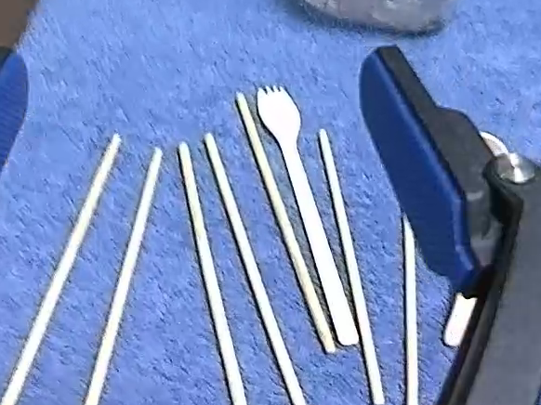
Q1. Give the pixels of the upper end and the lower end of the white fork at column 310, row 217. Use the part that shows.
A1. column 270, row 86 and column 350, row 346

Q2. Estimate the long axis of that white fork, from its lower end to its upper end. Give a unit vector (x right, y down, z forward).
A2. [-0.23, -0.86, 0.46]

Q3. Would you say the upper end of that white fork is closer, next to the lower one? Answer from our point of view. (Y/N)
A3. N

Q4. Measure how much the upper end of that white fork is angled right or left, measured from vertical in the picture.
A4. Left by 17°

